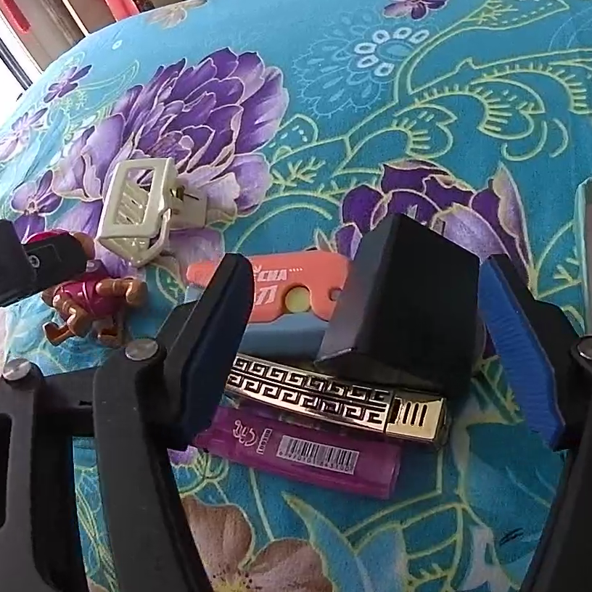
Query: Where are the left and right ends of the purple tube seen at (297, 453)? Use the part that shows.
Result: (200, 421) and (397, 475)
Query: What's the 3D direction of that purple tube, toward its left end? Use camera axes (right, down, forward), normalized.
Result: [-0.89, -0.13, 0.44]
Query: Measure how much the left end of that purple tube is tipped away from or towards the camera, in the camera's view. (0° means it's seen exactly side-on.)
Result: 23° away from the camera
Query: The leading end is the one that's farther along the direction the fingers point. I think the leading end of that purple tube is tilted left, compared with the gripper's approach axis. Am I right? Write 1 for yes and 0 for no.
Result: 1
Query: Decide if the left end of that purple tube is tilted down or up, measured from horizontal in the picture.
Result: up
